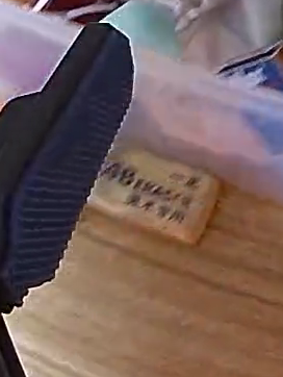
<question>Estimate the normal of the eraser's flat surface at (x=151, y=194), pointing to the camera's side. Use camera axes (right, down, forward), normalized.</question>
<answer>[-0.18, -0.39, -0.90]</answer>
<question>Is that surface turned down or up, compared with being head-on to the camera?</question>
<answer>Up</answer>
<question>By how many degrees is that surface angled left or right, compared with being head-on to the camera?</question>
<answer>Left by 10 degrees</answer>
